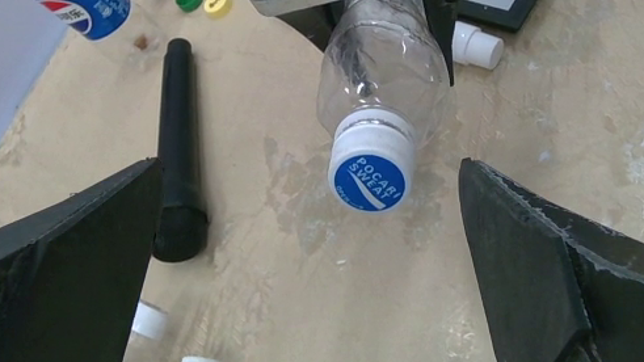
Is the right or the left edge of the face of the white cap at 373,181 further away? the left edge
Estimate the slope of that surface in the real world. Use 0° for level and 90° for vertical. 54°
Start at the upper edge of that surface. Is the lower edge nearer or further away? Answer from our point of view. further away
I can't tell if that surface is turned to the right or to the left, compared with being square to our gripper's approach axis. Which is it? left
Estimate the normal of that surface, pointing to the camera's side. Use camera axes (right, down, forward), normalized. (-0.22, 0.53, -0.82)
